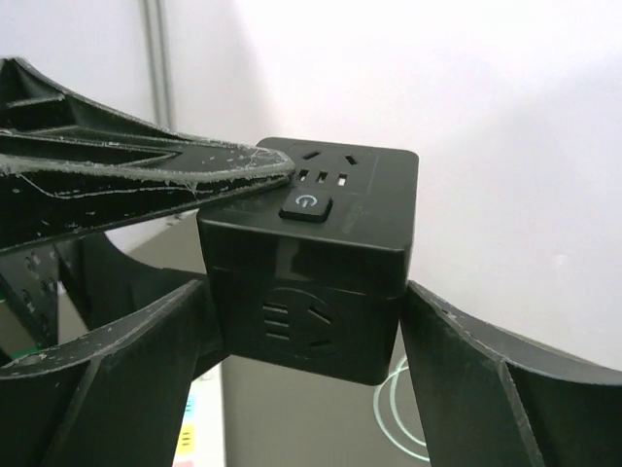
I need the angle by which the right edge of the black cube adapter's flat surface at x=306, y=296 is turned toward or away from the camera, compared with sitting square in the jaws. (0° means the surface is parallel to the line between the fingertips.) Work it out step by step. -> Normal (right, down, forward): x=-0.25, y=0.56, z=-0.79
Line between the fingertips: x=1.00, y=0.01, z=0.01
Result: 15 deg toward
